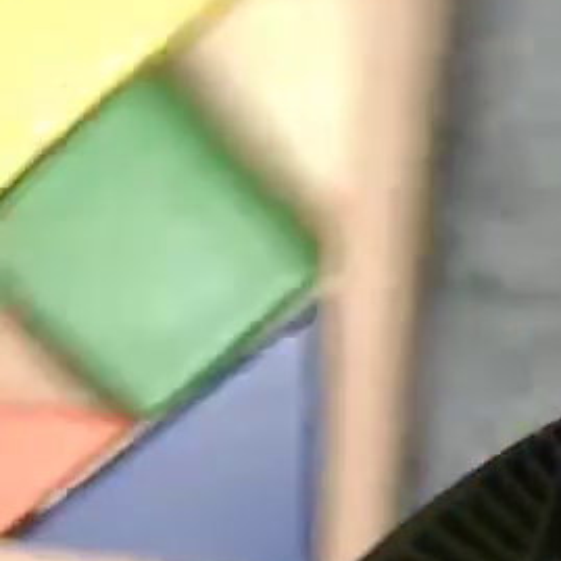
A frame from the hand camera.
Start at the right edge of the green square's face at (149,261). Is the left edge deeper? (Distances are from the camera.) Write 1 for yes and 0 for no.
1

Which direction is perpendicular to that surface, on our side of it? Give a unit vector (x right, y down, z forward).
x=-0.33, y=0.34, z=-0.88

